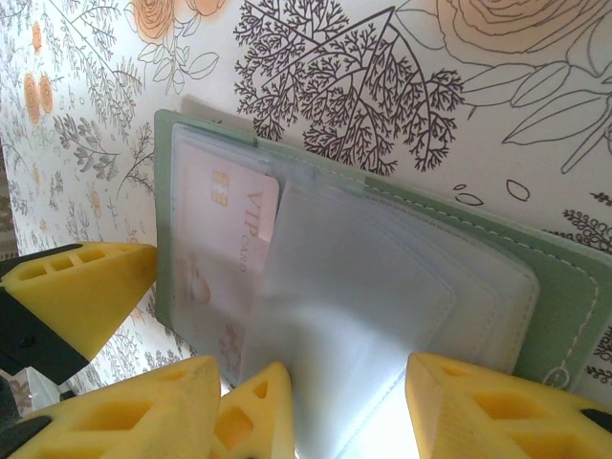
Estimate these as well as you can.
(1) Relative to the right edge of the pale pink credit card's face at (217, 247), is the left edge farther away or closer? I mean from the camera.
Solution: Farther away
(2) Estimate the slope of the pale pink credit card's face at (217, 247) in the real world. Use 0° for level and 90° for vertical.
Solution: 2°
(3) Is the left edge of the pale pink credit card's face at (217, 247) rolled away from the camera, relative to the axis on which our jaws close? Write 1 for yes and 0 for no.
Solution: 1
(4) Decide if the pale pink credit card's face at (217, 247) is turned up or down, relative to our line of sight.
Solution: Down
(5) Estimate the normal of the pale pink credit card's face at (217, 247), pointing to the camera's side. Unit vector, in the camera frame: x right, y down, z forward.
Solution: x=-0.65, y=0.20, z=-0.73
